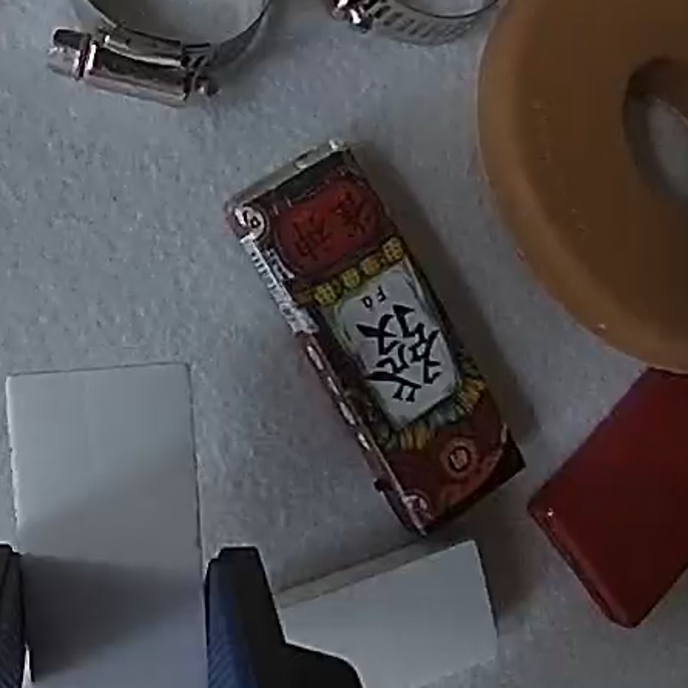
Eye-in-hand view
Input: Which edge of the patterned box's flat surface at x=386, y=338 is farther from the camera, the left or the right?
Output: The right edge.
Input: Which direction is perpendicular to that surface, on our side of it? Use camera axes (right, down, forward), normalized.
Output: (0.29, -0.04, -0.96)
